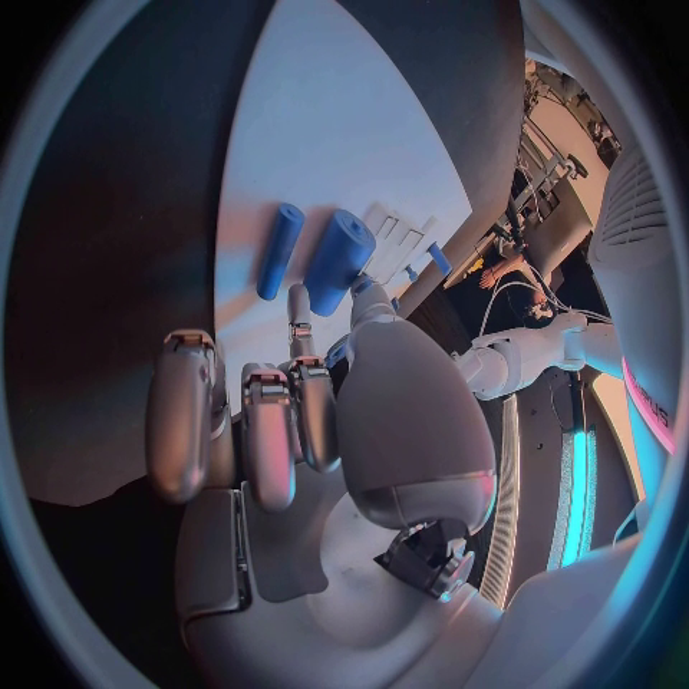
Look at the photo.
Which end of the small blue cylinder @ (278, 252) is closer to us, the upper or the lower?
upper
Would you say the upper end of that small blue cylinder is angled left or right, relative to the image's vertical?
right
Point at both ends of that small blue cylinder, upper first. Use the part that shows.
(295, 206) and (264, 299)
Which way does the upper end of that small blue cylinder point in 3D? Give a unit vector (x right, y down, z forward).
(0.53, -0.53, -0.67)
